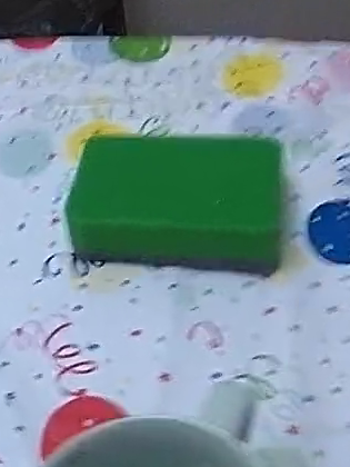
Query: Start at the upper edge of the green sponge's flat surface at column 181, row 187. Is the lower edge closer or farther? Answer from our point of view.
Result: Closer
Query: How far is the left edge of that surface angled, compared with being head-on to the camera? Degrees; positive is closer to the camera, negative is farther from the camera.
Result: -6
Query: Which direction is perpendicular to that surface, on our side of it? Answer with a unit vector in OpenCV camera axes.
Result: x=-0.07, y=-0.69, z=-0.72
